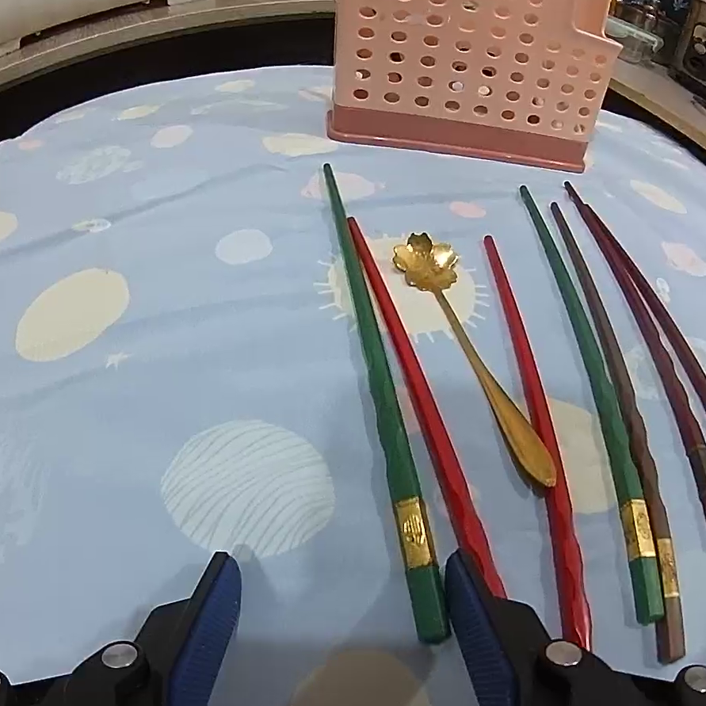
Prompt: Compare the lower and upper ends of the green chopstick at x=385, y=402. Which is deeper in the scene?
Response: the upper end

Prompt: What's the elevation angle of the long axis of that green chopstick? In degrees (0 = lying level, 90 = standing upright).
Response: 1°

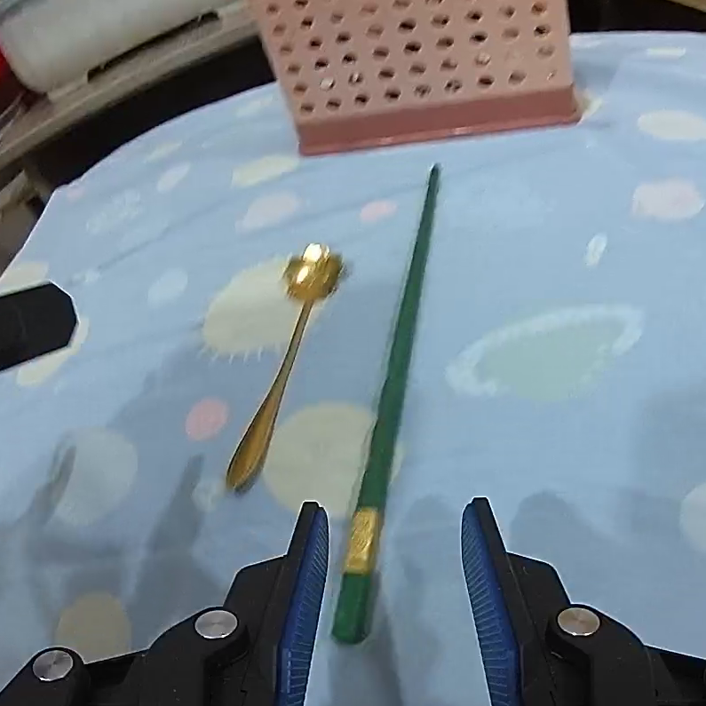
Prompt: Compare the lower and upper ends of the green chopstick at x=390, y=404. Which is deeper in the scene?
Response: the upper end

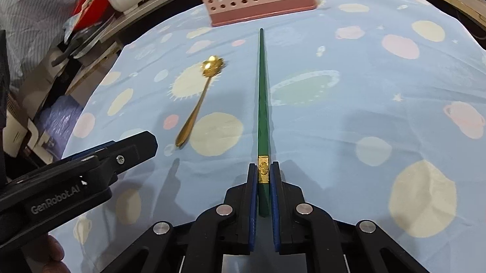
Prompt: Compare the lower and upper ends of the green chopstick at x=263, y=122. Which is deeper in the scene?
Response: the upper end

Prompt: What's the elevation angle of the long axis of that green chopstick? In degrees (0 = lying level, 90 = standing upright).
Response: 3°

